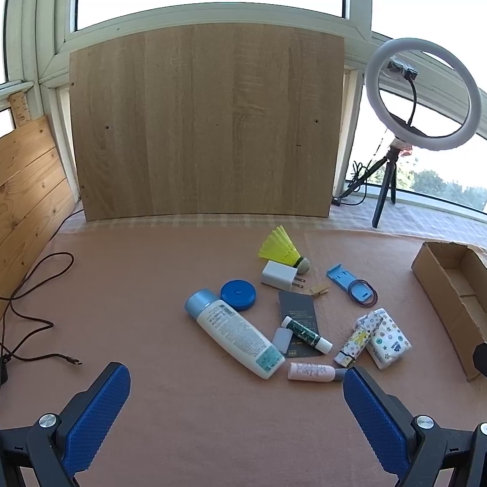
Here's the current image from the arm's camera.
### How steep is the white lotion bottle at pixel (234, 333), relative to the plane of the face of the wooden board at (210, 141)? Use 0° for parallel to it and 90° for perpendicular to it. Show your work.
Ends: left (192, 294); right (276, 370)
Axis, right to left (right, down, forward): (-0.71, -0.50, 0.49)
Other normal: (0.04, 0.45, -0.89)
Result: 44 deg.

